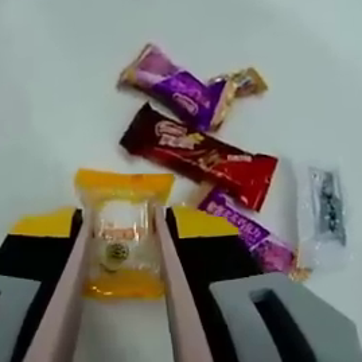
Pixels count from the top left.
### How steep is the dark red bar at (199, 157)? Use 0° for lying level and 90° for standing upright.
1°

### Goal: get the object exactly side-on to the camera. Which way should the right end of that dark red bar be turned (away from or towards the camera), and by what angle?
Turn it away from the camera by 2°

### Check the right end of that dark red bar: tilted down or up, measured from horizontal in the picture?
Down

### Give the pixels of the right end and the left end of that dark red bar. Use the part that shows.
(270, 188) and (128, 124)

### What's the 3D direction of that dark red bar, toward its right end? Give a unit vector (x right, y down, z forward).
(0.90, 0.44, -0.06)

